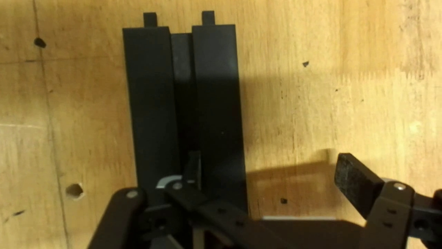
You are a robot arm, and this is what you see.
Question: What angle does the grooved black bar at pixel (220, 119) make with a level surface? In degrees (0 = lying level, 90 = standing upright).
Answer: 0 degrees

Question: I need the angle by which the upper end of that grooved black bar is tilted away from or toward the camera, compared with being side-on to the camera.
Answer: toward the camera by 3 degrees

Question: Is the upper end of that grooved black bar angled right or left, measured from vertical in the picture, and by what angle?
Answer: left by 4 degrees

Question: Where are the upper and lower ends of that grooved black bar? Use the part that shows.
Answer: (214, 24) and (227, 213)

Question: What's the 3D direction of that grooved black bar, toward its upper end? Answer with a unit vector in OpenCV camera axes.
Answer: x=-0.07, y=-1.00, z=-0.06

